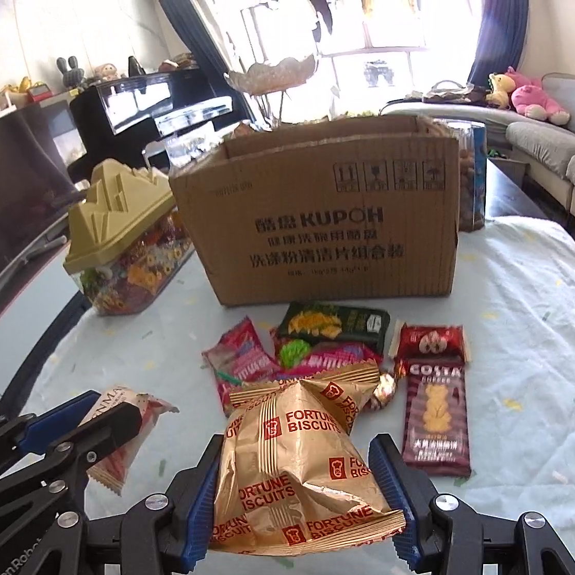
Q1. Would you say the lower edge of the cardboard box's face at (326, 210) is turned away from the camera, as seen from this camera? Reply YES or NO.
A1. YES

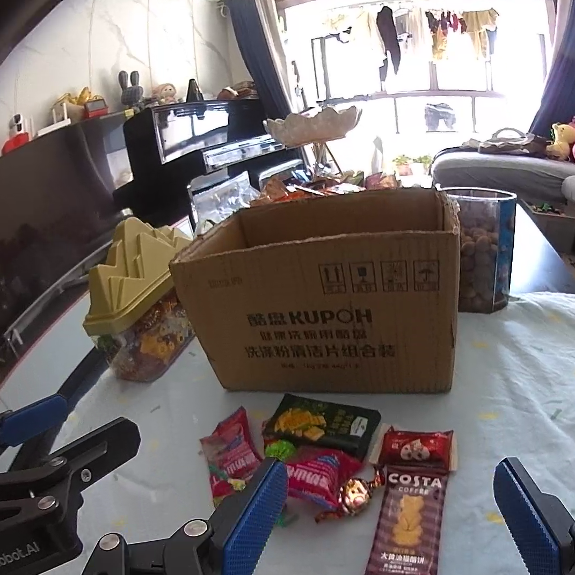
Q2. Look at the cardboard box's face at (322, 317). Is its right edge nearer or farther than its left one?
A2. Nearer

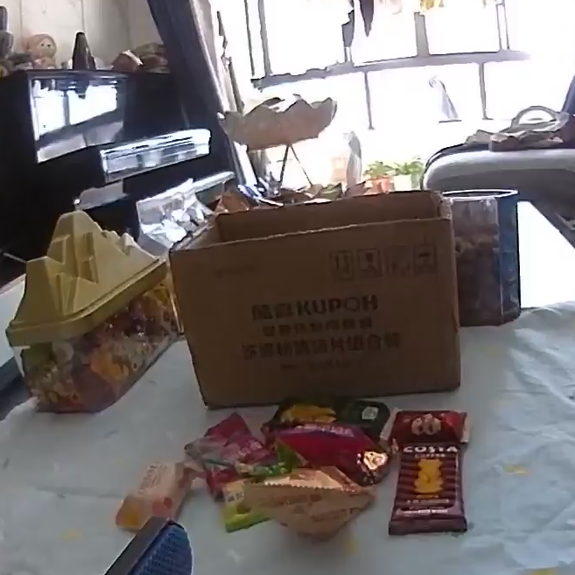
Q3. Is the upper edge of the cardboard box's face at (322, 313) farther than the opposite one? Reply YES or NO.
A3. NO

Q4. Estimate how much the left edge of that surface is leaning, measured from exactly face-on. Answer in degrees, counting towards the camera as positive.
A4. -8

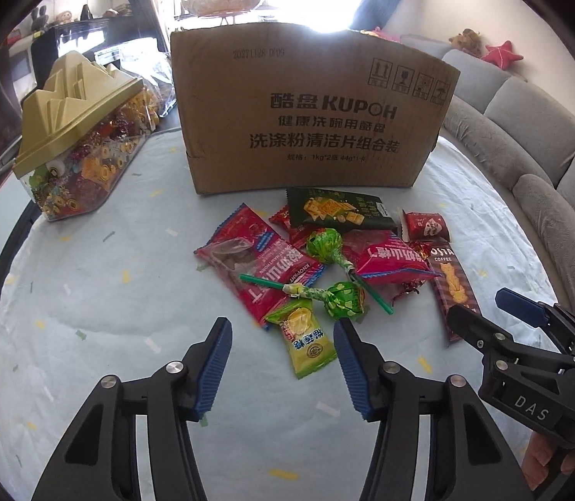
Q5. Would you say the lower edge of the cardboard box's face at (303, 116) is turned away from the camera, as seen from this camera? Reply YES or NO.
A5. YES

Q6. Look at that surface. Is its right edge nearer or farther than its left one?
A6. Farther

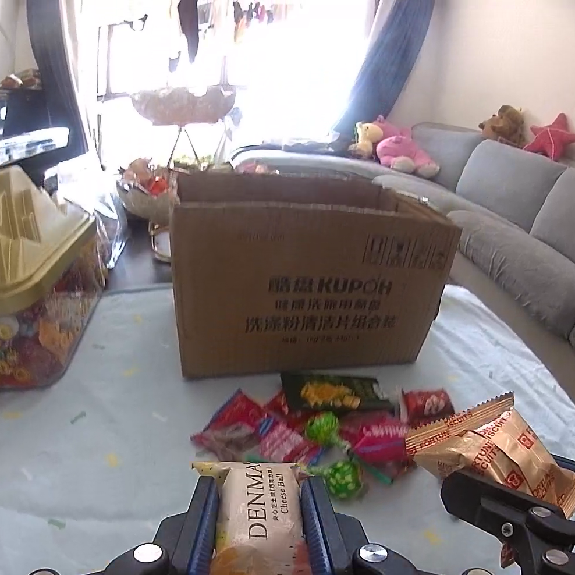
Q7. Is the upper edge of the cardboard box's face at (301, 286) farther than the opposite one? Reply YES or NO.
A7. NO

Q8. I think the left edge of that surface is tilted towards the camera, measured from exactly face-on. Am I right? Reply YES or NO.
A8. YES

